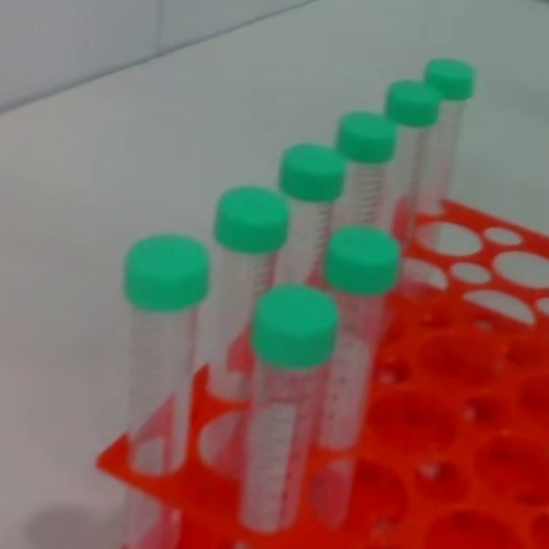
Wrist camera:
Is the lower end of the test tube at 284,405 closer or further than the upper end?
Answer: further
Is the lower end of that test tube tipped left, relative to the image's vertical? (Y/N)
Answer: Y
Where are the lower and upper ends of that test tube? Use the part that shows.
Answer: 264,533 and 301,285
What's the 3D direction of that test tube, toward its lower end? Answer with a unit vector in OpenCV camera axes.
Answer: [-0.10, 0.82, 0.56]
